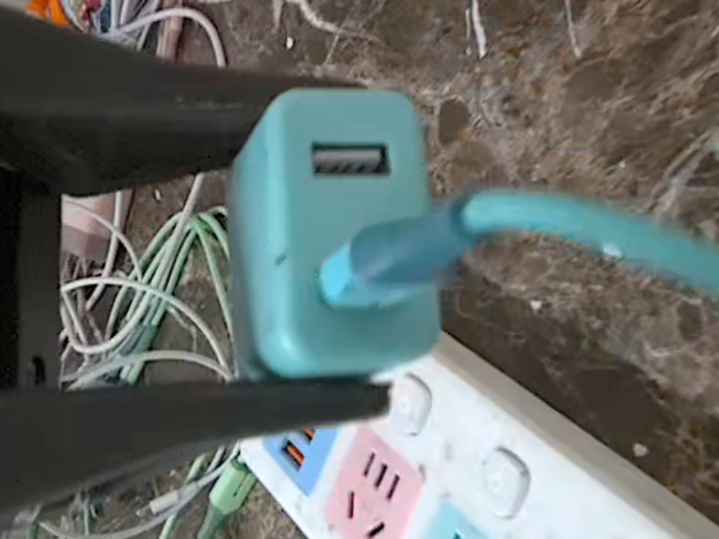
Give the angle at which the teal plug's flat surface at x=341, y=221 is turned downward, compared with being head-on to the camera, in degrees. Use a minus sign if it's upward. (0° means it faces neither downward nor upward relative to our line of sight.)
-12
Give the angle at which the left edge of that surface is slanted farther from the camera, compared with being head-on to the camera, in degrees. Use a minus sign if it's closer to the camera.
-13
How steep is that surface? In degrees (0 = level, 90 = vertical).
60 deg.
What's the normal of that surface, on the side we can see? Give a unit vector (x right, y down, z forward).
[0.23, -0.16, -0.96]
